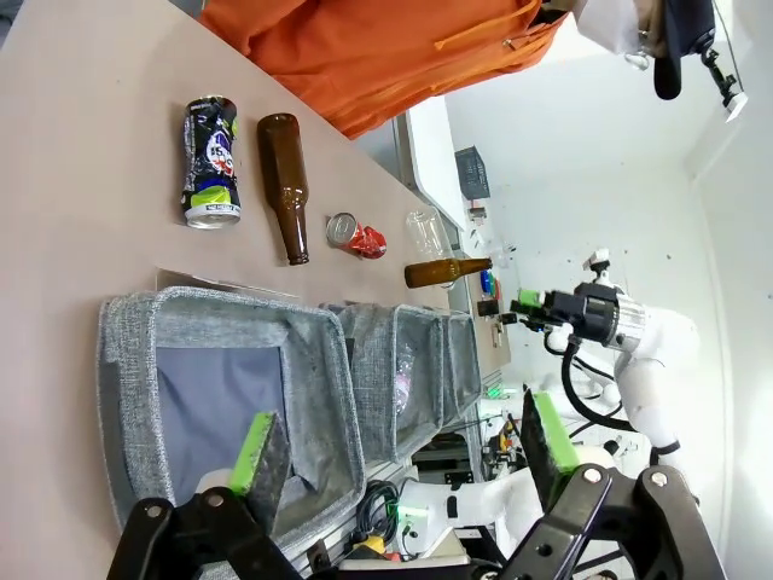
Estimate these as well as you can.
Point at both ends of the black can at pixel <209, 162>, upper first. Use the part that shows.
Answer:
<209, 96> and <213, 228>
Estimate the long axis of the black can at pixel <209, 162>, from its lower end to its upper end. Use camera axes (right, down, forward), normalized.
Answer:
(-0.13, -0.99, 0.04)
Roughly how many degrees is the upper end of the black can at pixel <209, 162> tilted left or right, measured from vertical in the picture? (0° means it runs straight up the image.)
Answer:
2 degrees left
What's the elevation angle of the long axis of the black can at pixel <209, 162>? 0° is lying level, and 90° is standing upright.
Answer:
1 degree
